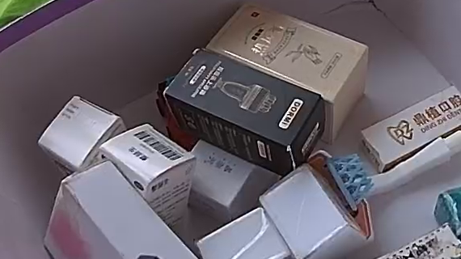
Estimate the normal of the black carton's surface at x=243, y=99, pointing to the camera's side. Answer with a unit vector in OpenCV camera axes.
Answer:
[-0.15, -0.55, -0.82]
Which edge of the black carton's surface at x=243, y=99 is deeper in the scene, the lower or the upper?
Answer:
Upper.
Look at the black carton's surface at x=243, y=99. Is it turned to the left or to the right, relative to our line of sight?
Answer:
Left.
